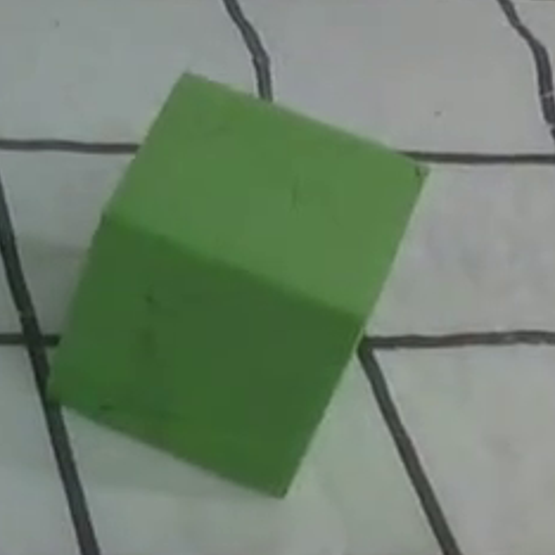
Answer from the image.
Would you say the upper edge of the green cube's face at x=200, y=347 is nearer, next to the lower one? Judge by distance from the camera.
yes
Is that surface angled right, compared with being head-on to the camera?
no
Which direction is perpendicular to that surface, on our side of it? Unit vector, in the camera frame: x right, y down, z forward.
[-0.26, 0.55, -0.80]
